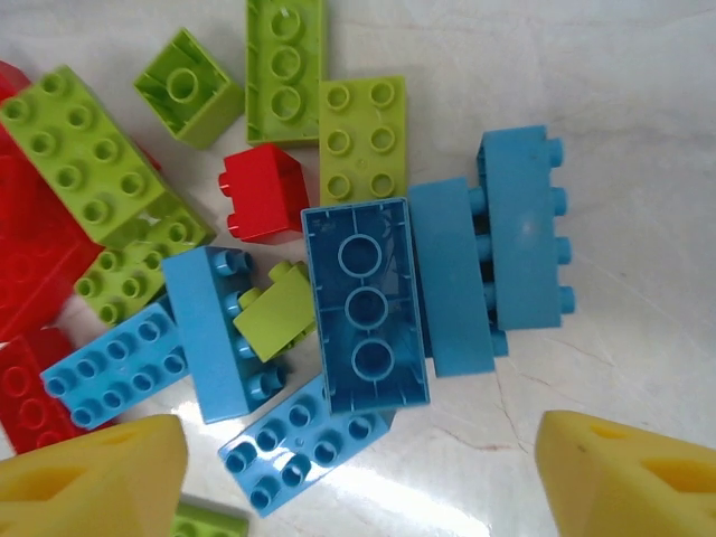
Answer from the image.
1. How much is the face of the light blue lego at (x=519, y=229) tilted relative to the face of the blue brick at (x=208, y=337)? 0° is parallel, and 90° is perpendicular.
1 degree
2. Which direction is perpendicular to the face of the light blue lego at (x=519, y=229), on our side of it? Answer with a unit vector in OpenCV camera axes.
x=-0.18, y=0.01, z=-0.98
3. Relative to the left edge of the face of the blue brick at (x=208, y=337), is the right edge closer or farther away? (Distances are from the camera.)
Closer
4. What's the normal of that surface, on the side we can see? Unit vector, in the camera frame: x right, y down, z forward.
x=-0.17, y=0.00, z=-0.99
